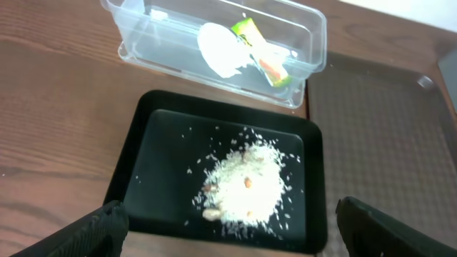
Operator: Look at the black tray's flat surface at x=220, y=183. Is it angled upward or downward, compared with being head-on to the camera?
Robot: upward
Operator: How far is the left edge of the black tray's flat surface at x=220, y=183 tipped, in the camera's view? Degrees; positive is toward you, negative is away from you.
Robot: 8
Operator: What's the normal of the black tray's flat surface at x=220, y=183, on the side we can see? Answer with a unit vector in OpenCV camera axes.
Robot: [0.16, -0.43, -0.89]
